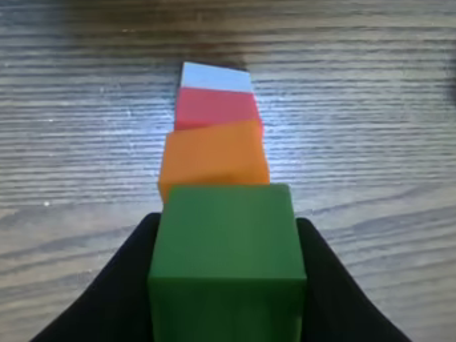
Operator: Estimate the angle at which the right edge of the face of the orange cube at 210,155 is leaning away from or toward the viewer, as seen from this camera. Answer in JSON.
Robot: {"direction": "toward", "degrees": 7}
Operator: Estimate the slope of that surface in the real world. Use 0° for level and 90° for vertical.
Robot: 78°.
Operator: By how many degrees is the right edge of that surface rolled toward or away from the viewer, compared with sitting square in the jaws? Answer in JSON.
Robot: {"direction": "toward", "degrees": 5}
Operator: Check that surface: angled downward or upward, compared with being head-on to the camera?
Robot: Up.
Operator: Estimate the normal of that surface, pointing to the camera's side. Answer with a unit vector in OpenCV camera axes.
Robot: (-0.06, -0.73, -0.68)
